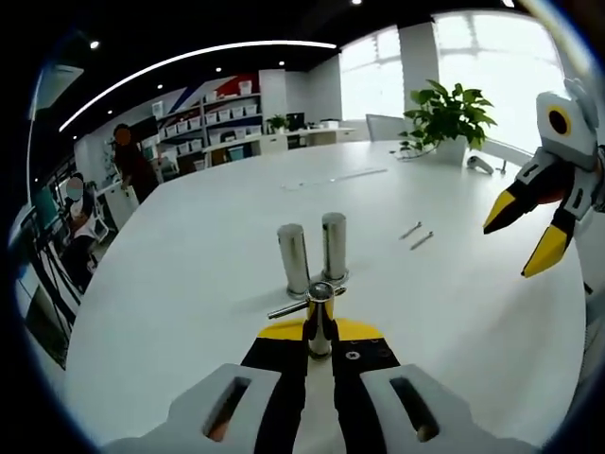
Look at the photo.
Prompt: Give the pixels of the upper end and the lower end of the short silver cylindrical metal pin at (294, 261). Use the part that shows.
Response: (289, 224) and (300, 298)

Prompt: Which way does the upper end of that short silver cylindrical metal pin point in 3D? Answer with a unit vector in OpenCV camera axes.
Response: x=-0.08, y=-0.88, z=-0.47

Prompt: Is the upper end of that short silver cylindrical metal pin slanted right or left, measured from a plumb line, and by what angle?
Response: Right by 1 degree

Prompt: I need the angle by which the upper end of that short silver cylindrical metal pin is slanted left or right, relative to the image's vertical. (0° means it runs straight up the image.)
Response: Left by 8 degrees

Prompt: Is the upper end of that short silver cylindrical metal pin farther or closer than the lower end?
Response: Closer

